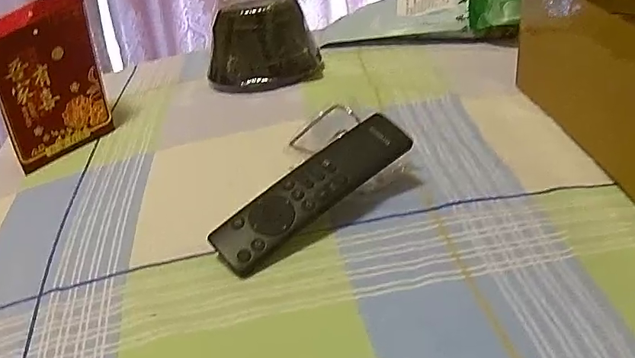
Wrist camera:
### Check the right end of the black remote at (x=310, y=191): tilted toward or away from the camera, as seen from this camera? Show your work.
Ends: right (x=402, y=126); left (x=220, y=261)
Axis, left to right (right, down, forward): x=0.77, y=-0.56, z=0.31
Result: Away.

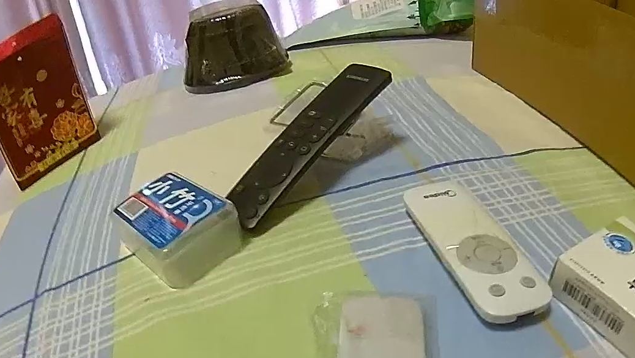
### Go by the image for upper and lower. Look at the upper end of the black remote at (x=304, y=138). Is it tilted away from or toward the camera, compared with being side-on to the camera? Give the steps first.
Ends: upper (x=380, y=64); lower (x=234, y=219)
Axis, lower to upper (right, down, forward): x=0.60, y=-0.72, z=0.35
Result: Away.

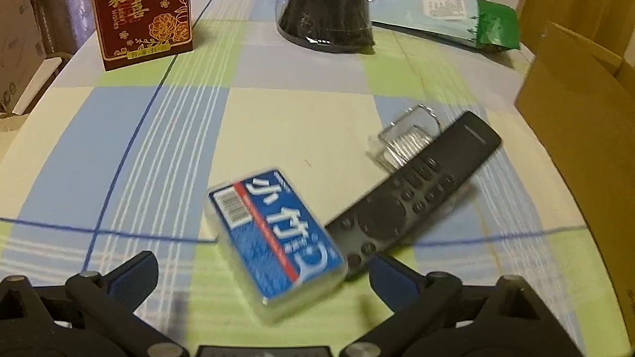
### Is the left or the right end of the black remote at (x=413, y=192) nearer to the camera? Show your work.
Ends: right (x=488, y=122); left (x=332, y=256)
Axis, left to right (right, down, forward): x=0.79, y=-0.57, z=0.22
Result: Left.

